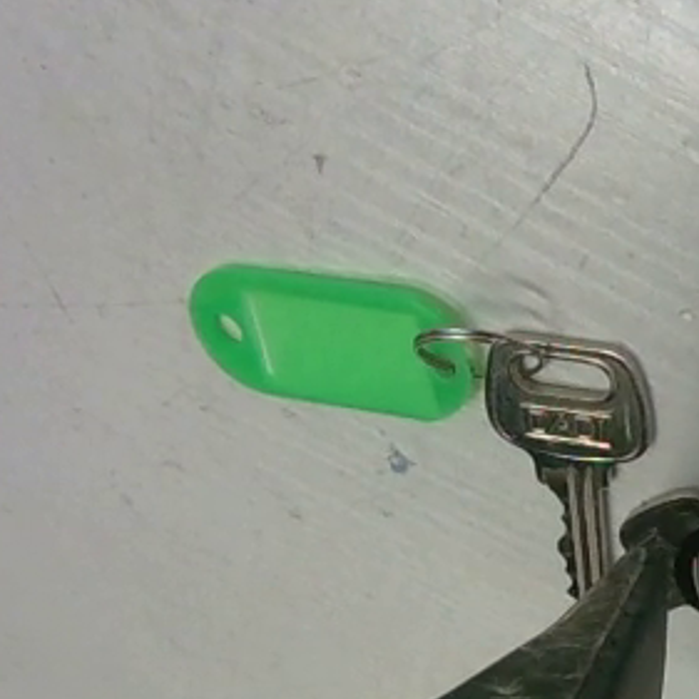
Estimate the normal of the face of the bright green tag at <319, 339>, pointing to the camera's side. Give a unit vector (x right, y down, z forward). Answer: x=-0.56, y=0.52, z=-0.65
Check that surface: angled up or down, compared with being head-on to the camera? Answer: down
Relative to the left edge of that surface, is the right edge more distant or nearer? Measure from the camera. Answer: nearer
